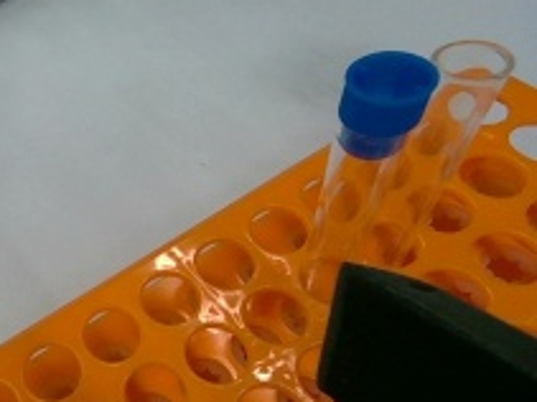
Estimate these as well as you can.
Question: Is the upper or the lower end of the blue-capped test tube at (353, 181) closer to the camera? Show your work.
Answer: Ends: upper (401, 53); lower (309, 296)
Axis, lower to upper (right, down, forward): x=0.06, y=-0.51, z=-0.86
Result: upper

